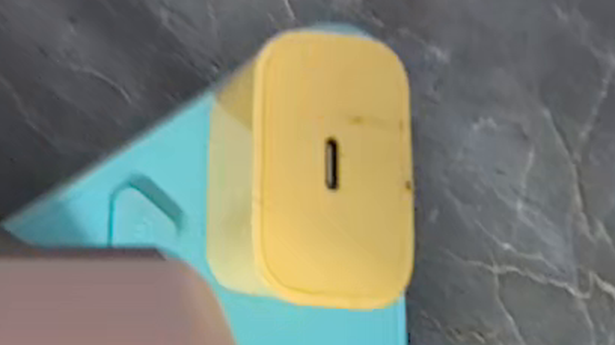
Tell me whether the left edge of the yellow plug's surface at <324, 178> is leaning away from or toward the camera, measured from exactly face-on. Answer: toward the camera
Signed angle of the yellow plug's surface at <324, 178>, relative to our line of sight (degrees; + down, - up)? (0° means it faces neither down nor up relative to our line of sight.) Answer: -6
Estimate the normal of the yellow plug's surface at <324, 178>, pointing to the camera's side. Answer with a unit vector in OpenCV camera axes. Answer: x=0.32, y=-0.10, z=-0.94
